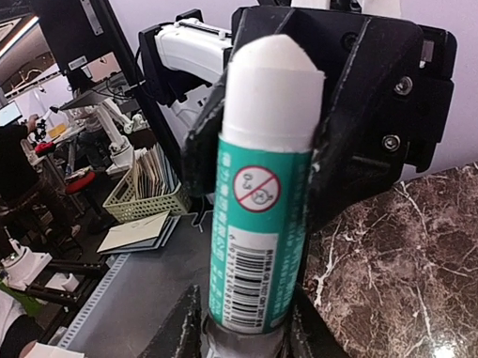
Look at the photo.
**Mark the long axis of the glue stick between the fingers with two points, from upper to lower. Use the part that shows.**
276,34 and 245,333

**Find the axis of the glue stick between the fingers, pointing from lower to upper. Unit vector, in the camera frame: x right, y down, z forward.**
(0.08, -0.95, -0.31)

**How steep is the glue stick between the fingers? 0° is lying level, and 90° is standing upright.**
60 degrees

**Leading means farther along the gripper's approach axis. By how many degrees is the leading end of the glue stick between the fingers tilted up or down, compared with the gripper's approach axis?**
up by 74 degrees

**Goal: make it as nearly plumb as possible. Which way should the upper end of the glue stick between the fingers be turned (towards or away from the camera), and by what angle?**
turn it towards the camera by 8 degrees

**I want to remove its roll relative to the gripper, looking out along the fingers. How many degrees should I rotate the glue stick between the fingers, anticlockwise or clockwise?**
turn it anticlockwise by 5 degrees

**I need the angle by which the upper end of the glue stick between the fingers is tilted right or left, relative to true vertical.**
right by 29 degrees

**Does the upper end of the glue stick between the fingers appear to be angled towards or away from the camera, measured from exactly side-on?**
towards

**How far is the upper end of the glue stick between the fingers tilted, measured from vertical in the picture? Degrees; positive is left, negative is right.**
-6

